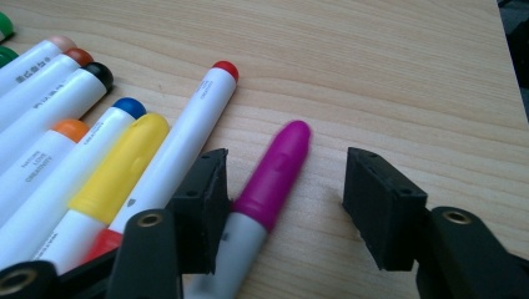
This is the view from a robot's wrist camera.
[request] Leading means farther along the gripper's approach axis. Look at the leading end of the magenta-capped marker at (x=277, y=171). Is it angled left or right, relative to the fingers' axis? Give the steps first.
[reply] Ends: upper (x=304, y=122); lower (x=250, y=222)
Axis, lower to upper (right, down, forward): x=0.46, y=-0.76, z=0.46
Fingers: x=-0.01, y=-0.31, z=0.95
Result: right
